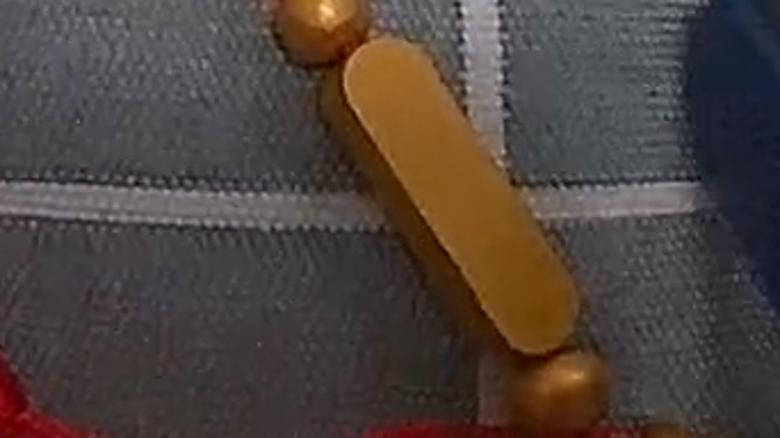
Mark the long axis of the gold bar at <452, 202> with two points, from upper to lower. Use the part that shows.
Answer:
<353, 50> and <552, 353>
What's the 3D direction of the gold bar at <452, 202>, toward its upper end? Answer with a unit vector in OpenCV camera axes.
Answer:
[-0.54, -0.84, -0.03]
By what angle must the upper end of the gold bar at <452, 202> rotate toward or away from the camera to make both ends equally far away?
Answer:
turn it away from the camera by 2°
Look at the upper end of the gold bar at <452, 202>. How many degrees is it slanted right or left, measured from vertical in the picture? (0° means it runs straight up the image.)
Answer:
left by 33°
